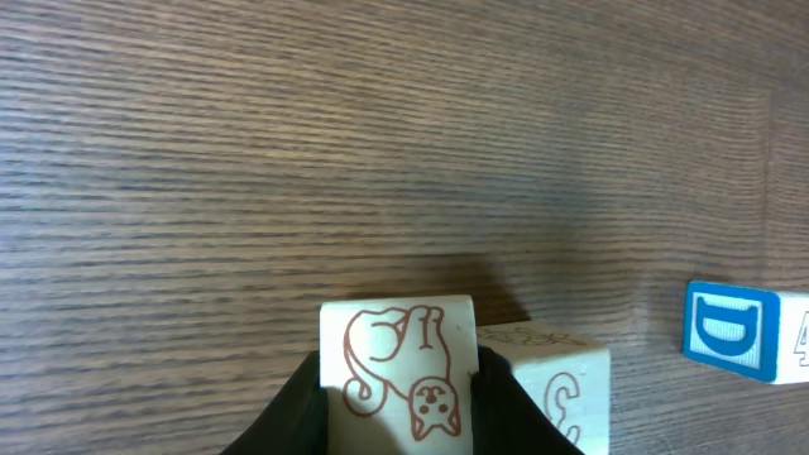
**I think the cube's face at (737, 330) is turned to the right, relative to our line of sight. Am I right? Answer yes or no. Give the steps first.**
Normal (right, down, forward): x=-0.94, y=-0.08, z=-0.33
Result: No.

